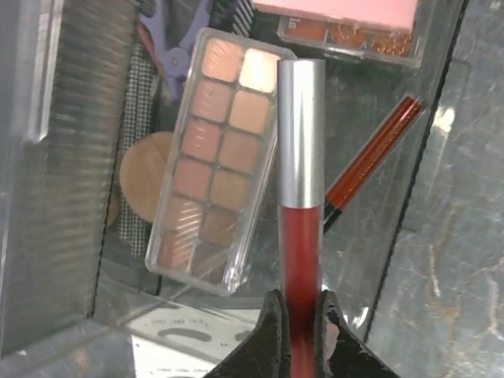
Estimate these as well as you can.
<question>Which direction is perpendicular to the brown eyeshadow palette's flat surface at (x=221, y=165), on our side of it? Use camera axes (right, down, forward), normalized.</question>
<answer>(-0.28, 0.04, -0.96)</answer>
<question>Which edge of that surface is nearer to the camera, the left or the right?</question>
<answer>Right</answer>
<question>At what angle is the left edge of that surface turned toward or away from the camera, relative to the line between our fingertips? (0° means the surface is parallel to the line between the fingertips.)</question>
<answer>9° away</answer>
